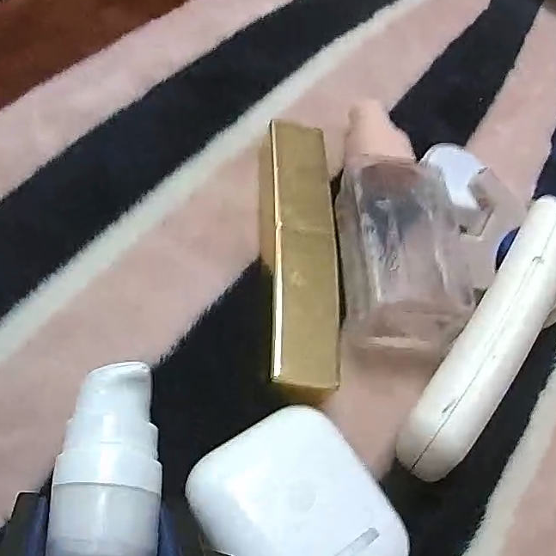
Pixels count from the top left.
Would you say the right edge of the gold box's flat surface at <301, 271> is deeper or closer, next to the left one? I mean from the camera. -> Deeper
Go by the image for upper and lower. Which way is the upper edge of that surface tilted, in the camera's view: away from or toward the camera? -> Away
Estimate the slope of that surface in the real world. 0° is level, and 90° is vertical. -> 4°
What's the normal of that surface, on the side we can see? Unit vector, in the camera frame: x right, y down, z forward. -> x=0.26, y=-0.46, z=-0.85
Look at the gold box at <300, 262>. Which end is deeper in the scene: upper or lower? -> Upper
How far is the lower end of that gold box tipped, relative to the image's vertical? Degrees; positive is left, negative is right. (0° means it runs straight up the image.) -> -4
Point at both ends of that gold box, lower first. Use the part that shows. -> <305, 406> and <284, 120>
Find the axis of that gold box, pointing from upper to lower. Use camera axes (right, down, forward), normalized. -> x=0.03, y=0.88, z=-0.48
